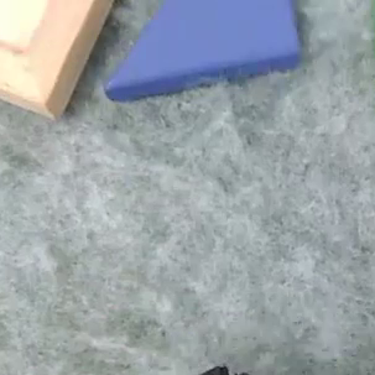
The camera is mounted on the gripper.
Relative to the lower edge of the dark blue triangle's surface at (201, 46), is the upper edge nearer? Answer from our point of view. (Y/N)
N
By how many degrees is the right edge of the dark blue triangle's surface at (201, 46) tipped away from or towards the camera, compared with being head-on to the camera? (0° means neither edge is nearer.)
5° towards
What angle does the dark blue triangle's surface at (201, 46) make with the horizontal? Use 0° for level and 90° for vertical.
2°
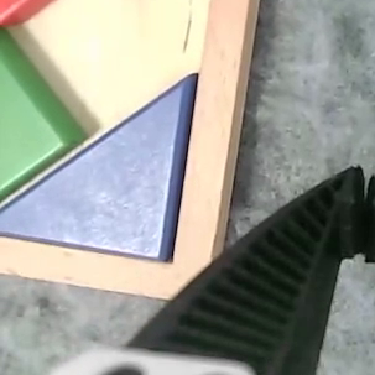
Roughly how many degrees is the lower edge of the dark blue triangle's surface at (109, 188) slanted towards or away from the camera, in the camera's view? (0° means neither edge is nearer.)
14° away
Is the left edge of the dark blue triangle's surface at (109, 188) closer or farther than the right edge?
farther
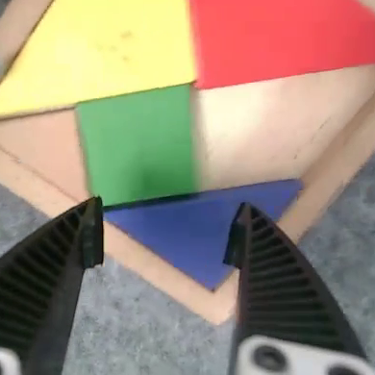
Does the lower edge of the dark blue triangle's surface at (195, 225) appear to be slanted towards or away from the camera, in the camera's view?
away
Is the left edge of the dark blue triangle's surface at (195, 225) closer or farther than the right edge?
closer
